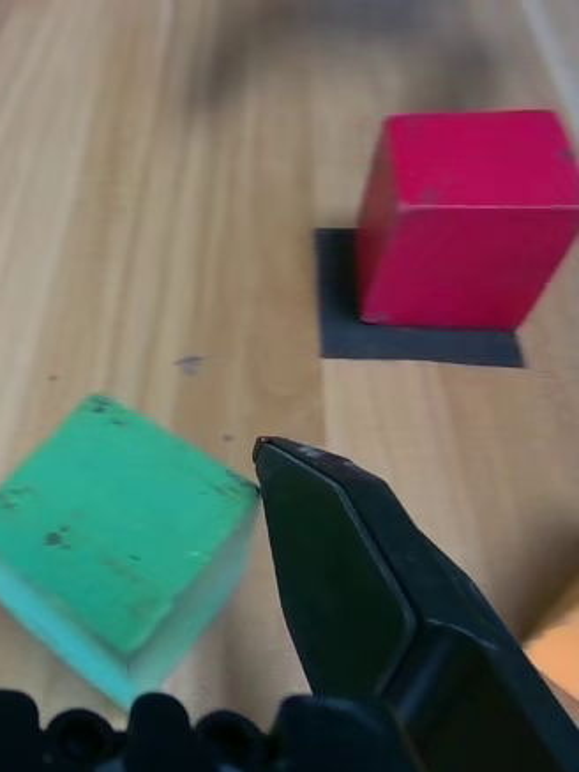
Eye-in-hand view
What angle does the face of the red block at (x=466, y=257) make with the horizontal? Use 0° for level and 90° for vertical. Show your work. Normal (right, down, forward): (0.01, 0.74, -0.67)
Up: (0.14, -0.64, -0.75)
Result: 88 degrees
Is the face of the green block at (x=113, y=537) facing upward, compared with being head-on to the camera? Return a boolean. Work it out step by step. Normal (right, down, forward): (0.13, -0.63, -0.77)
Result: True
